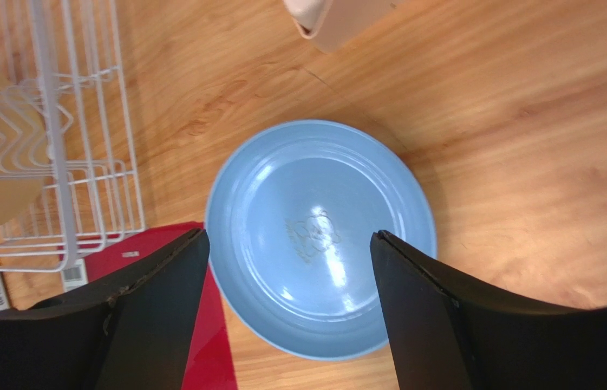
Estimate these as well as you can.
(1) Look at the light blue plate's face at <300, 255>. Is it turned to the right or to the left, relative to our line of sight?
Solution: Left.
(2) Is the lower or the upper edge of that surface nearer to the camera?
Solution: Upper.
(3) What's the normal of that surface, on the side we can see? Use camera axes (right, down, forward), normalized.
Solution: x=-0.29, y=0.08, z=-0.95
